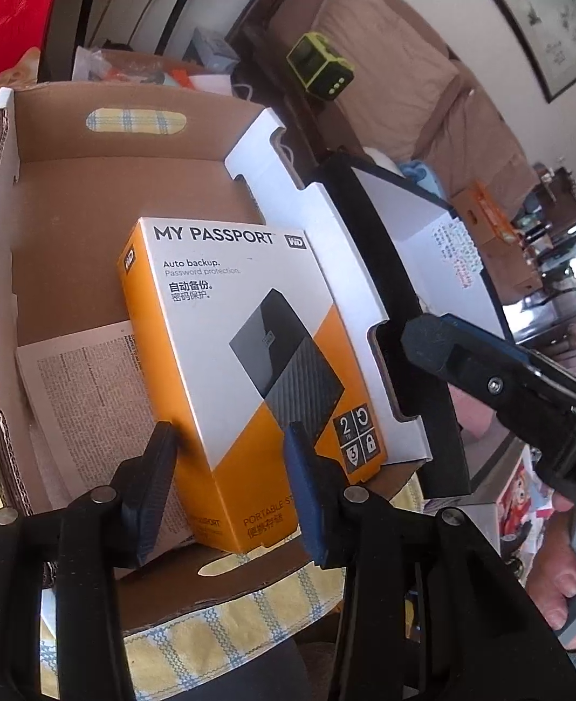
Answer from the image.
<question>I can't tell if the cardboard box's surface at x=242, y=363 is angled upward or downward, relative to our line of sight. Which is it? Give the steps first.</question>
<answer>Normal (right, down, forward): x=0.63, y=-0.32, z=-0.71
Result: upward</answer>
